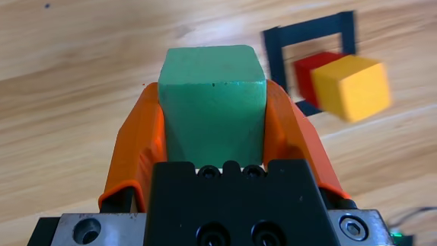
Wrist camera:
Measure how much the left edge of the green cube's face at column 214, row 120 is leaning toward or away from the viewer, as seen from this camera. 3° toward the viewer
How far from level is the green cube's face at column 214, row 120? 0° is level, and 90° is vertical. 13°
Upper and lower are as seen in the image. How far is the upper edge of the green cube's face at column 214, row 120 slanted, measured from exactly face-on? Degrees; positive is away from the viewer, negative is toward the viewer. -30
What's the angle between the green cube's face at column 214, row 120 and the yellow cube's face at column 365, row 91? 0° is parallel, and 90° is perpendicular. 13°
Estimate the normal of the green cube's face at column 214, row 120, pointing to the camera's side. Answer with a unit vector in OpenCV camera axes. (0.05, 0.50, -0.86)
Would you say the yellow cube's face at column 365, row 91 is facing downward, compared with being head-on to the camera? Yep
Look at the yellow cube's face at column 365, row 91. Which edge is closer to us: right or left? The left edge
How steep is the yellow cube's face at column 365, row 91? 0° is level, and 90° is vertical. 0°
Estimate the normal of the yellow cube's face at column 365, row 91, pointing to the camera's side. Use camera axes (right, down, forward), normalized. (0.23, 0.36, -0.91)
